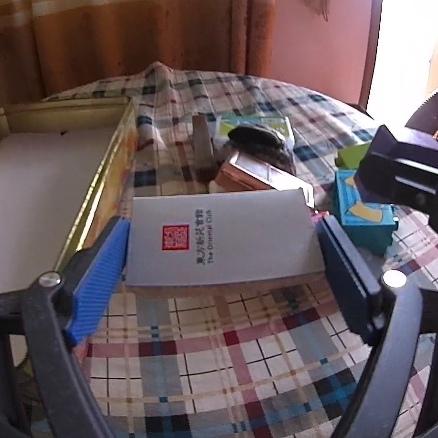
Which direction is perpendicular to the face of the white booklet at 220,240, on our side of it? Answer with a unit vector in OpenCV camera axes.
(-0.04, -0.43, -0.90)
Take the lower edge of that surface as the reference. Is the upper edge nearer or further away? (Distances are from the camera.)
Further away.
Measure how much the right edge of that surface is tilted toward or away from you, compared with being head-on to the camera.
2 deg toward.
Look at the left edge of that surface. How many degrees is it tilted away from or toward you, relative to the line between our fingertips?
3 deg away.
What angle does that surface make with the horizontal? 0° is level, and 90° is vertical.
20 deg.
